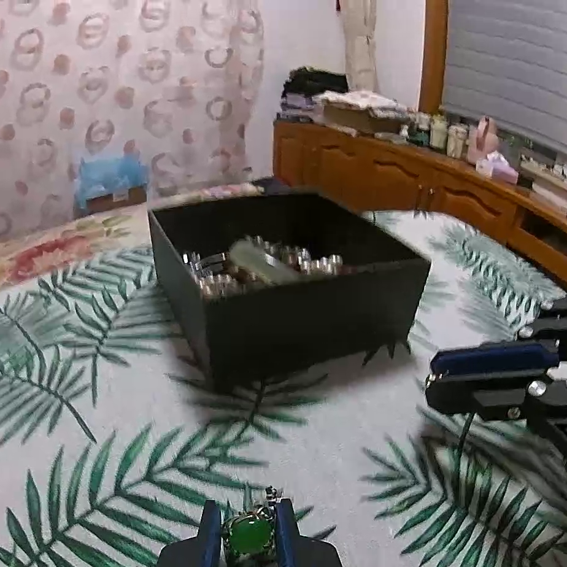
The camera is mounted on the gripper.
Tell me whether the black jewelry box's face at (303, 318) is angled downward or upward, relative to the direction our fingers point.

down

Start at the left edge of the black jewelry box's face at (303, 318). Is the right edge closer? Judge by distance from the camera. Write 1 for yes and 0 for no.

0

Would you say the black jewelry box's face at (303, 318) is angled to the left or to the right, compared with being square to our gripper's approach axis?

right

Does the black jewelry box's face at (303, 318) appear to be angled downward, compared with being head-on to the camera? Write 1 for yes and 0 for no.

1

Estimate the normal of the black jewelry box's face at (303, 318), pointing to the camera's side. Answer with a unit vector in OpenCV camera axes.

x=0.45, y=0.49, z=-0.75

